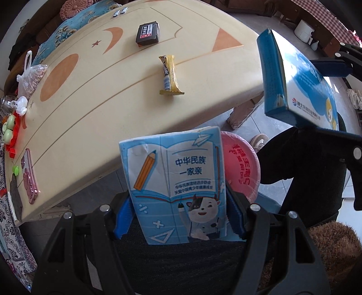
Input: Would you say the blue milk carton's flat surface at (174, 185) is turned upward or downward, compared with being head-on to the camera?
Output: down
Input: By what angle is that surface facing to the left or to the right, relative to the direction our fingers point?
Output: 1° left
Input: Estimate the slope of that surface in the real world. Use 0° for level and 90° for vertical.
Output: 18°
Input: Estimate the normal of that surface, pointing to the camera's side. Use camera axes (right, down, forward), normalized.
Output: [-0.01, 0.10, -0.99]
